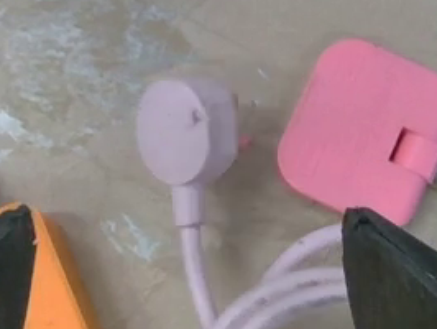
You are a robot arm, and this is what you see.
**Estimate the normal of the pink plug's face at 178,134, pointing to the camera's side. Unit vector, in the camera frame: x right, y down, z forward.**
x=-0.56, y=-0.10, z=-0.82

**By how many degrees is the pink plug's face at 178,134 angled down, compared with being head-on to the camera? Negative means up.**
-9

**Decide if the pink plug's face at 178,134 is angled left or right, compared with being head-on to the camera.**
left

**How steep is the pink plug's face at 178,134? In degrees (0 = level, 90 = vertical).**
34 degrees

